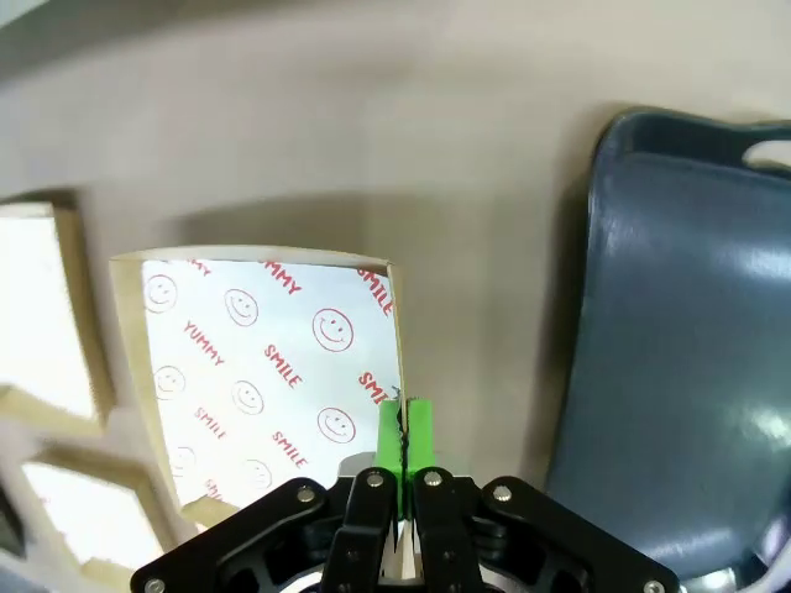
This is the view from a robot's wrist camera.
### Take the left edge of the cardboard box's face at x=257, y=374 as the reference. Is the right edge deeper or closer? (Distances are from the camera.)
closer

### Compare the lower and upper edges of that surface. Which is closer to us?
the upper edge

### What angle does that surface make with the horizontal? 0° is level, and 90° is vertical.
11 deg

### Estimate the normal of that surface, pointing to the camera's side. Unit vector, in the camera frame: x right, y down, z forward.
x=-0.23, y=0.27, z=-0.94

